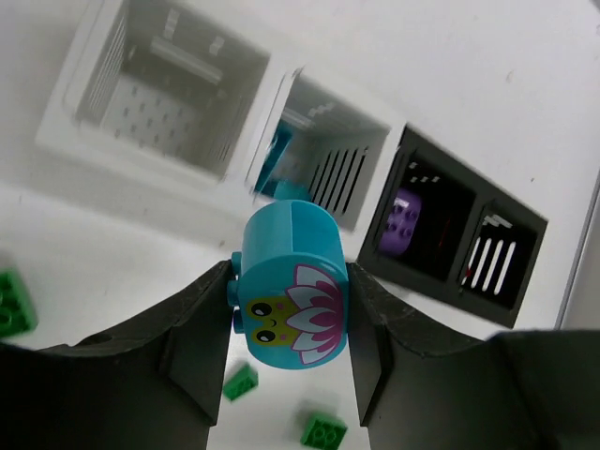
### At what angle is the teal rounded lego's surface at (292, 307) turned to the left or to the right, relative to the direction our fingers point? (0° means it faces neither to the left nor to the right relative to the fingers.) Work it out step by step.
Normal (right, down, forward): x=0.02, y=0.45, z=-0.90
Fingers: x=0.00, y=-0.77, z=0.64
Result: 1° to the right

